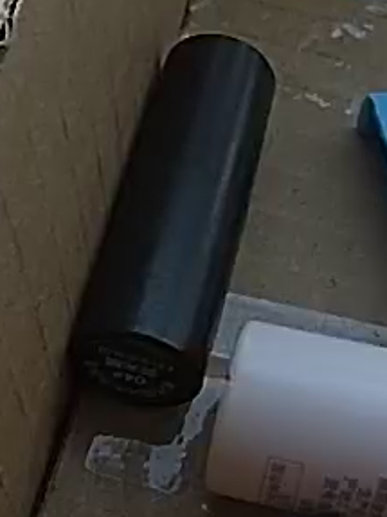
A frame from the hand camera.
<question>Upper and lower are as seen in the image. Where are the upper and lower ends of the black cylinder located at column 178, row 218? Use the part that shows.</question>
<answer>column 226, row 36 and column 128, row 399</answer>
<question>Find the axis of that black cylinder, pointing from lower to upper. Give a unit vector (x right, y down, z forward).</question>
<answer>(0.21, -0.81, 0.55)</answer>
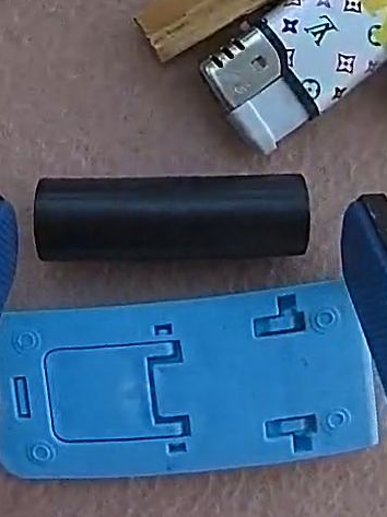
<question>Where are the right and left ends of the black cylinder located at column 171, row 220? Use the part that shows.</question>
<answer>column 309, row 212 and column 33, row 222</answer>
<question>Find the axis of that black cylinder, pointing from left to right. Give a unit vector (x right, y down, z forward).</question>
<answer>(1.00, -0.04, 0.04)</answer>
